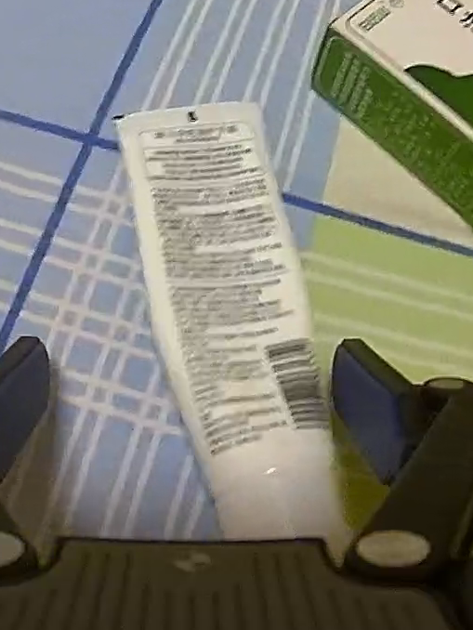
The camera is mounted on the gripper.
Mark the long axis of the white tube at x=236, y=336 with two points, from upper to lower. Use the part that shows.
x=182, y=101 and x=289, y=568
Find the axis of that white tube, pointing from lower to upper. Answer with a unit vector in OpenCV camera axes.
x=-0.22, y=-0.93, z=0.30
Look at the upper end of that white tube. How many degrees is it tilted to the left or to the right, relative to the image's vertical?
left by 13°
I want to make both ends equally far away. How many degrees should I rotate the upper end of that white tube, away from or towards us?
turn it towards us by 18°
